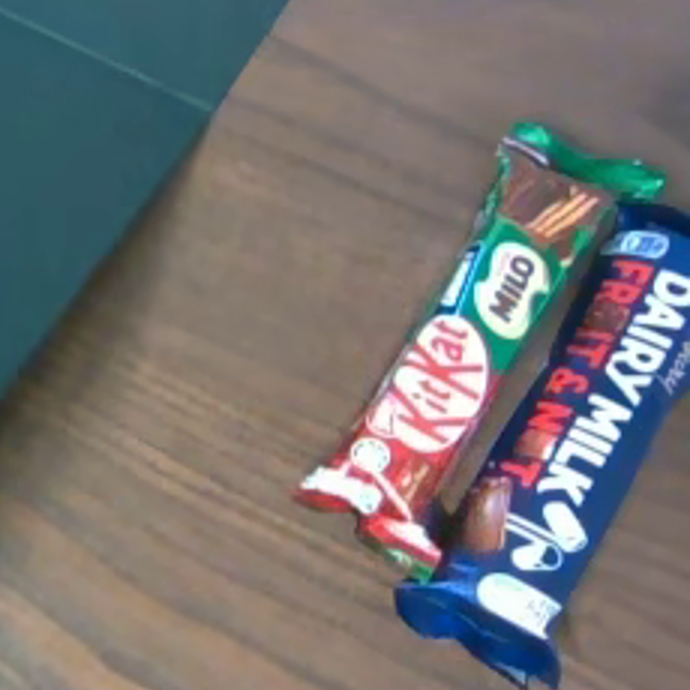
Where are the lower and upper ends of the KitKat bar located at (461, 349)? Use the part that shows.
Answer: (350, 542) and (583, 137)
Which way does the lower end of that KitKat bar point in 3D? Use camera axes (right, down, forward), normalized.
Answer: [-0.43, 0.85, -0.29]
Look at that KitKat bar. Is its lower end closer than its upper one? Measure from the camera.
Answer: yes
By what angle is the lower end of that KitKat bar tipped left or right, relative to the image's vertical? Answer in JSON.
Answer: {"direction": "left", "degrees": 30}
